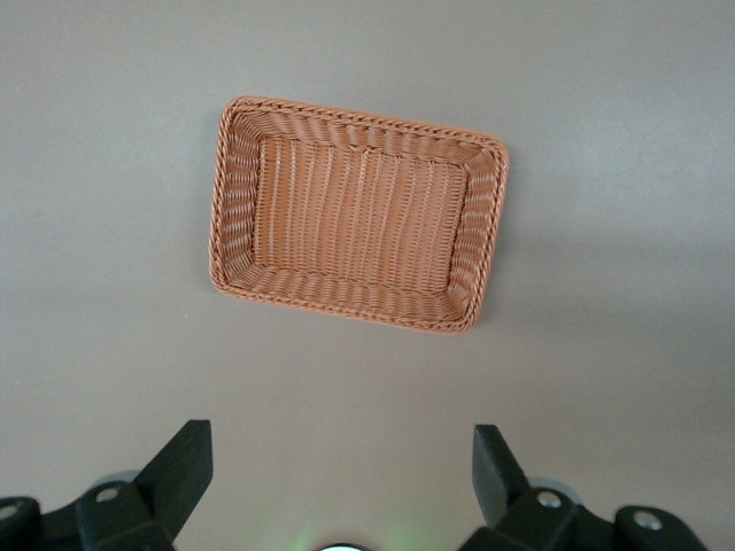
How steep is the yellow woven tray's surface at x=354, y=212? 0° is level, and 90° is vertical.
1°.
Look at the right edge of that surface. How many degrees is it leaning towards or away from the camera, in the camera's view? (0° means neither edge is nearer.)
6° towards.
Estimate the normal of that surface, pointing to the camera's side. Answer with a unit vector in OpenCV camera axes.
(-0.07, 0.19, -0.98)
